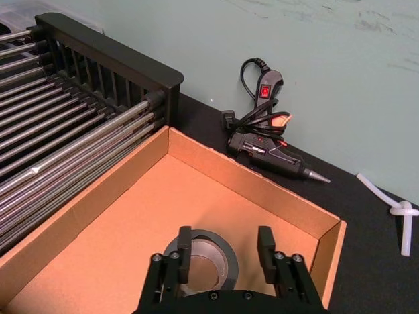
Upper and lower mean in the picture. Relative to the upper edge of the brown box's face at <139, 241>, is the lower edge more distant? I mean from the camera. no
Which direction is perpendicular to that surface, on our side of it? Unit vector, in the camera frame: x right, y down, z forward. [0.14, -0.69, -0.71]
